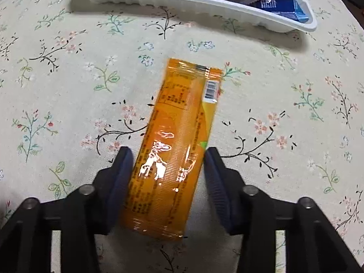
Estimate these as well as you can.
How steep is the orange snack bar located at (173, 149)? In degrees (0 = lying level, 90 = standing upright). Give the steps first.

Ends: upper (199, 63); lower (144, 234)
Axis, lower to upper (right, down, forward): (0.27, -0.91, 0.30)
Up: (0.05, -0.30, -0.95)
Result: 0 degrees

